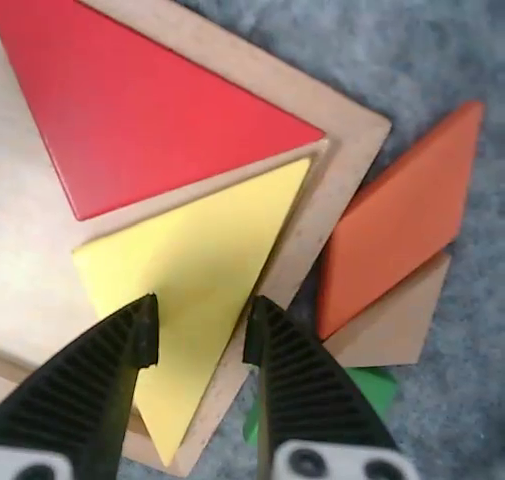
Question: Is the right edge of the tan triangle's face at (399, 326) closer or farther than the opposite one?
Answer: farther

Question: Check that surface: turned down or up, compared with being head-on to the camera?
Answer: down

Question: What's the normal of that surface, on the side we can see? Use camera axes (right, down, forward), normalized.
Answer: [0.21, 0.25, -0.95]

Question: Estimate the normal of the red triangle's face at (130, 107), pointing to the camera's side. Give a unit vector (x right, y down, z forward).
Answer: [0.11, 0.26, -0.96]

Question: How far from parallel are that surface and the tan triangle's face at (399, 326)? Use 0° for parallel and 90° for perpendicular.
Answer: 6 degrees

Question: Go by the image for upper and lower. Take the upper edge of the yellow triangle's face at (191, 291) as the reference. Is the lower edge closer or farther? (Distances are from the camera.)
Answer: farther

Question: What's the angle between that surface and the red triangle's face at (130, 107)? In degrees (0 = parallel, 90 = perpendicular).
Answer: 1 degree

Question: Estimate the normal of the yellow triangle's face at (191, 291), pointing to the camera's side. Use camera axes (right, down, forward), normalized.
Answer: [0.10, 0.24, -0.97]

